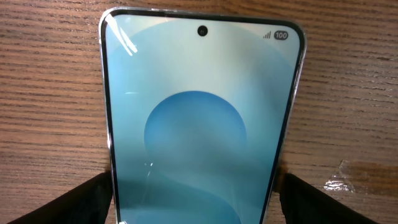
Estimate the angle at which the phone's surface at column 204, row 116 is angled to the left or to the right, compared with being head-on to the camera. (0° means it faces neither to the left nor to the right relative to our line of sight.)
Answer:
2° right
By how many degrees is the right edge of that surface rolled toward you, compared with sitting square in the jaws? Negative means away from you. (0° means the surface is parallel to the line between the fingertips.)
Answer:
-1
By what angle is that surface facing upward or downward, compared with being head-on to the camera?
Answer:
20° down
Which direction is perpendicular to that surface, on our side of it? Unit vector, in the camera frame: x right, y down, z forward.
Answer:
x=0.01, y=0.32, z=-0.95
